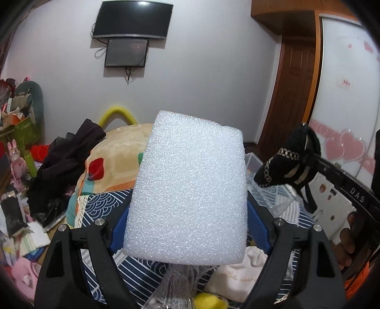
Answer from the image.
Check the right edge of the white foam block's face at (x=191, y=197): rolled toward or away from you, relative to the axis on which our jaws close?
away from me

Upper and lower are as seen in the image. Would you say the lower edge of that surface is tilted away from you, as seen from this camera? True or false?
false

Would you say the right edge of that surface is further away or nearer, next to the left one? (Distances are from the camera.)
further away

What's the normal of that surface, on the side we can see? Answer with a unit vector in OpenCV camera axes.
(0.17, -0.49, -0.86)

